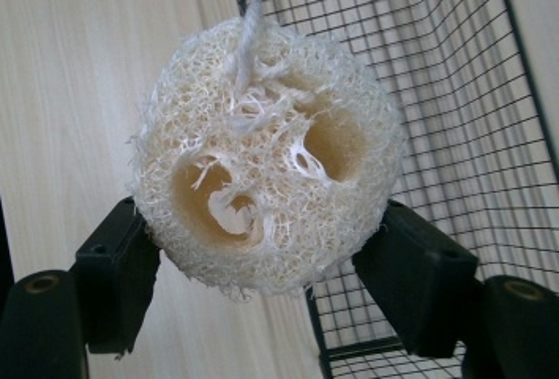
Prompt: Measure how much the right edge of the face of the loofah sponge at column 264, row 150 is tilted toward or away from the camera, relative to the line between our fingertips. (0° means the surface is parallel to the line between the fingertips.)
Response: 2 deg toward the camera.

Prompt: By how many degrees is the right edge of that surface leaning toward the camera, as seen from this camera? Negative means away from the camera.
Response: -5

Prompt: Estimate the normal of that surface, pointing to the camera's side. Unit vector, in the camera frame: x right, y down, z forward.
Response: (0.13, 0.04, -0.99)

